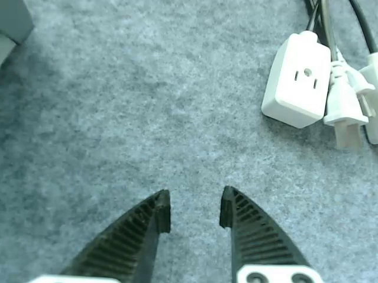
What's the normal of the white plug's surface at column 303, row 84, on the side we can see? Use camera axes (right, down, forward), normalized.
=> [0.19, -0.22, -0.96]
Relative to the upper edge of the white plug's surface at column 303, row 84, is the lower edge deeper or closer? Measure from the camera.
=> Closer.
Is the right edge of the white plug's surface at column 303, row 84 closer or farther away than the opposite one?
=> Farther away.
